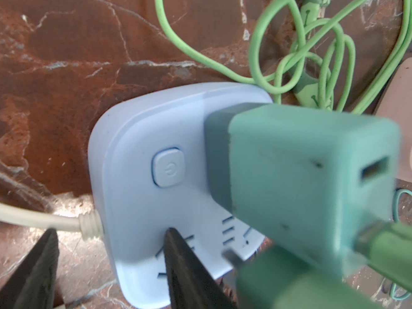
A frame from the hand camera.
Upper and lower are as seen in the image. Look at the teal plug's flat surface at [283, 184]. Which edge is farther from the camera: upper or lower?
the lower edge
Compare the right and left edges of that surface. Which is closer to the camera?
the right edge
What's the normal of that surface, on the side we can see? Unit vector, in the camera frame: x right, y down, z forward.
[-0.73, 0.30, -0.62]
